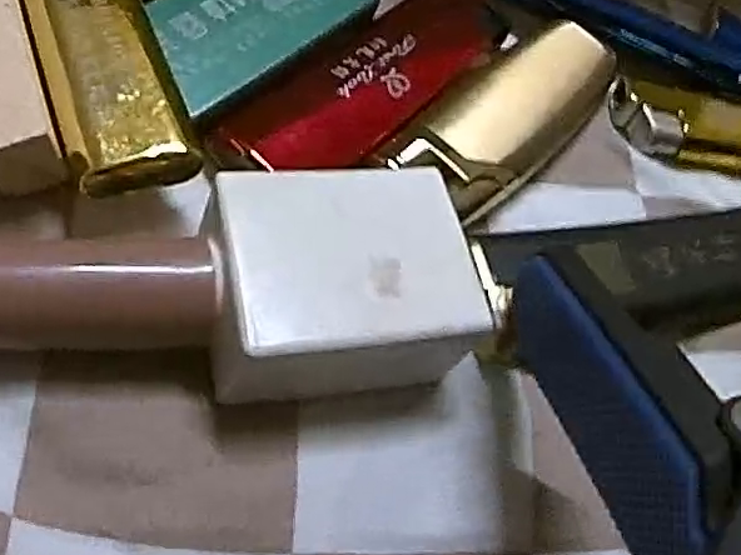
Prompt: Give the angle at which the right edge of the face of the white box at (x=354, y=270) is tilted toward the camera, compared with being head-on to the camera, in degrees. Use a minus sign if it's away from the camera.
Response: -20

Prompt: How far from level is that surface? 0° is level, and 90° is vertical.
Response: 3°

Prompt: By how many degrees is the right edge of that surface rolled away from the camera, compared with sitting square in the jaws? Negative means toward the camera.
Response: 7

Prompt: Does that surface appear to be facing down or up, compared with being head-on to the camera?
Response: up

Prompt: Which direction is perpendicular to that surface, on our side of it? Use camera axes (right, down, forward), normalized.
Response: x=0.32, y=-0.43, z=-0.85

